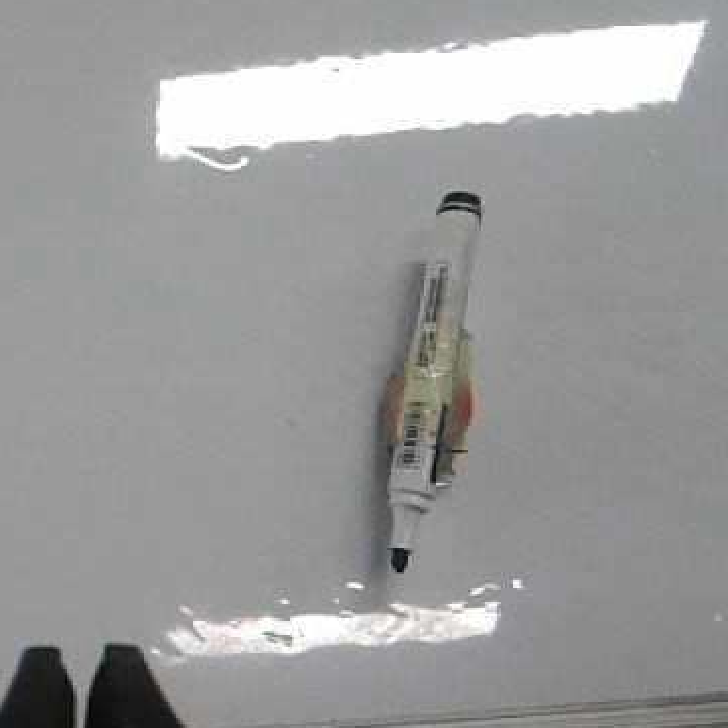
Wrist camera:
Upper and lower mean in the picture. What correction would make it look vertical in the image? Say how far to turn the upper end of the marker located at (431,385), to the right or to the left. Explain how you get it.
Ends: upper (464,191); lower (401,571)
Result: turn it to the left by 9 deg

